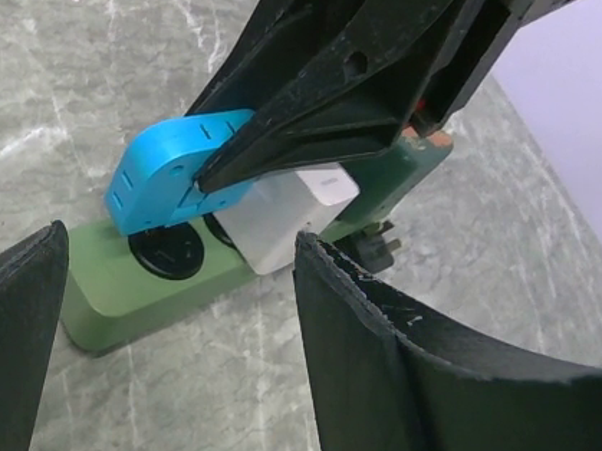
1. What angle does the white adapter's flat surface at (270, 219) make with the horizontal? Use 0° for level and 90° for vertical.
88°
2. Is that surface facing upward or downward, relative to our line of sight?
downward
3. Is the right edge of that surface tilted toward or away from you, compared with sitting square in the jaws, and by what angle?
toward me by 45°
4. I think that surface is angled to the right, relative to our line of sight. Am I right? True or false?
false
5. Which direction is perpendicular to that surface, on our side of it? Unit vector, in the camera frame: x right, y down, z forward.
[-0.59, 0.29, -0.75]
